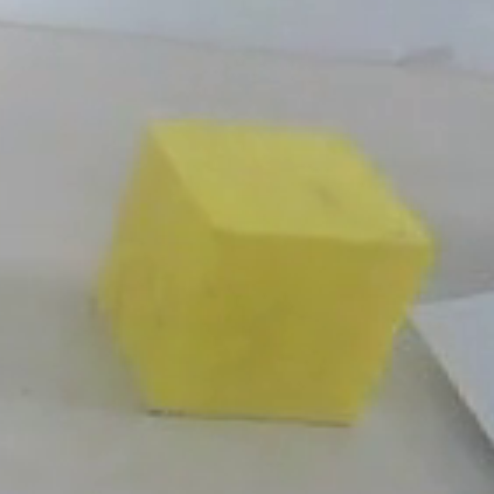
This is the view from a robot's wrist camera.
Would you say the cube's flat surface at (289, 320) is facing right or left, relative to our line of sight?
right

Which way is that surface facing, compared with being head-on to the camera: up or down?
down

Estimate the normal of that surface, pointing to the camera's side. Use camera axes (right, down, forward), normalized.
(0.28, 0.56, -0.78)

